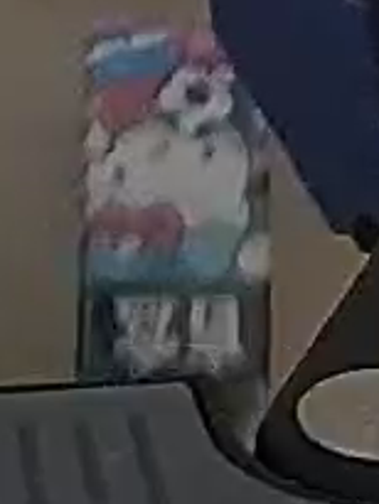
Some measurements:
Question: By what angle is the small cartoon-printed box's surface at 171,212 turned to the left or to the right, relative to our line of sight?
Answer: 7° right.

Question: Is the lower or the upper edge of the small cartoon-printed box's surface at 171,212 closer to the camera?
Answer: Lower.

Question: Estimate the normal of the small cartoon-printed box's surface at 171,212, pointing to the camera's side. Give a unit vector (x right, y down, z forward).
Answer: x=0.12, y=-0.18, z=-0.98

